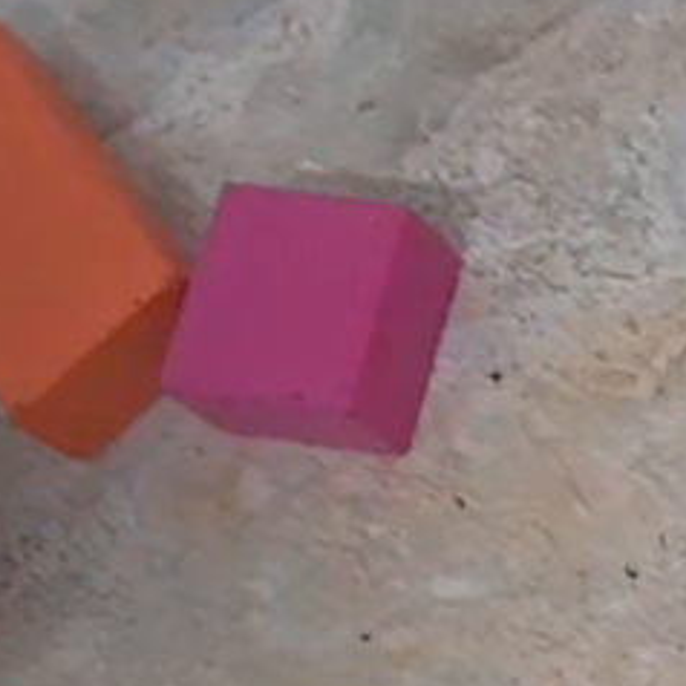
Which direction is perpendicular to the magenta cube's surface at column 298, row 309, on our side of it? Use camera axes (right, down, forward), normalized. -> (-0.52, -0.41, -0.75)
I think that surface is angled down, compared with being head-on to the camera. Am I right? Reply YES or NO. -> NO
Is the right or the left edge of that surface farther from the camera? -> The left edge
